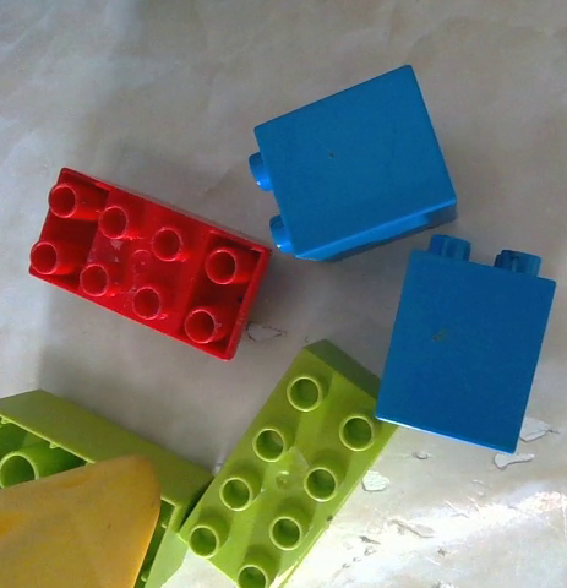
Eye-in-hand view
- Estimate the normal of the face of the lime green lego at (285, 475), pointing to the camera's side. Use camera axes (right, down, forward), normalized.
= [-0.35, 0.01, -0.94]
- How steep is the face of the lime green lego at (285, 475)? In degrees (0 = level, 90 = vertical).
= 1 degree
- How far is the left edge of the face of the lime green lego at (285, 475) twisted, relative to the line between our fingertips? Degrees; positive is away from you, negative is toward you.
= 8
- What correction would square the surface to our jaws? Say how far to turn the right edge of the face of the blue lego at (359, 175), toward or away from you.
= turn it away from me by 8 degrees
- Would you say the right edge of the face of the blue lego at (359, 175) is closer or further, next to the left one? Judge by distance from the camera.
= closer
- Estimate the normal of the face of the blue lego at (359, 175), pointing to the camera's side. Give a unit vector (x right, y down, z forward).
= [-0.34, 0.03, -0.94]
